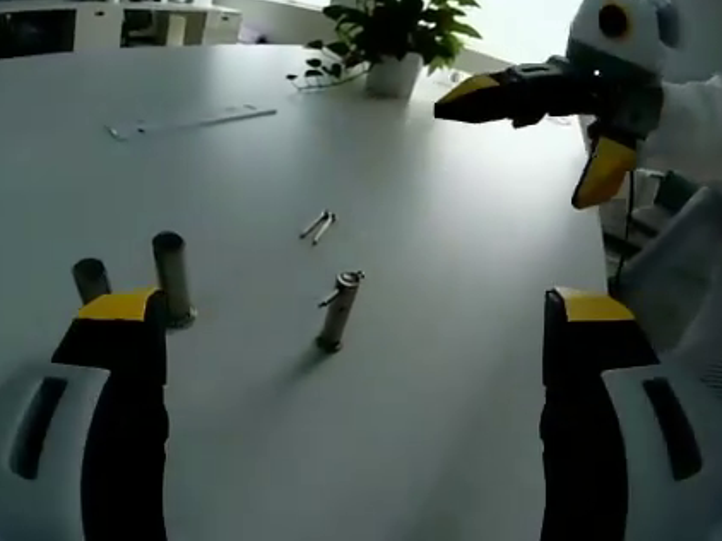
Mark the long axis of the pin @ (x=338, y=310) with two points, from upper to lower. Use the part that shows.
(x=352, y=268) and (x=324, y=352)
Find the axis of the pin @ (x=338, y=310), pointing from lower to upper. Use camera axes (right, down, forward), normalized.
[0.24, -0.74, -0.63]
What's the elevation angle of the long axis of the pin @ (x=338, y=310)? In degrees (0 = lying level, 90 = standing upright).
89 degrees
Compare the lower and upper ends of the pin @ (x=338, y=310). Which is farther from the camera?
lower
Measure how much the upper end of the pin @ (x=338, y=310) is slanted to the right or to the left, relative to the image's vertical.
right by 19 degrees
